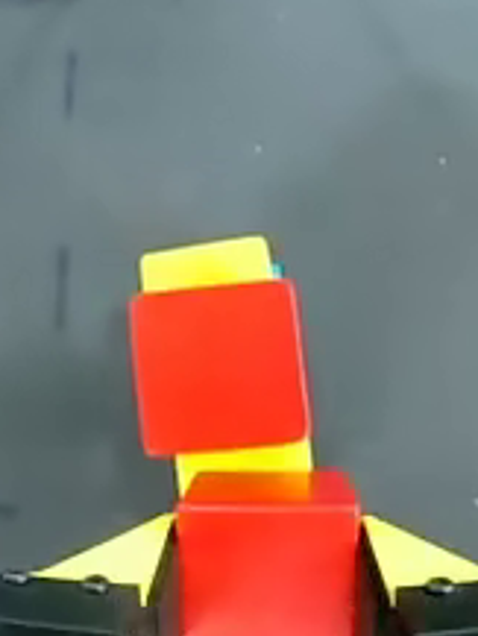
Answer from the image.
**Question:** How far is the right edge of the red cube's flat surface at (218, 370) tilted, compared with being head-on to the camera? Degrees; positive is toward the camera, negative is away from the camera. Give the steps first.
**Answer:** Normal (right, down, forward): (-0.05, -0.11, -0.99)
Result: 5

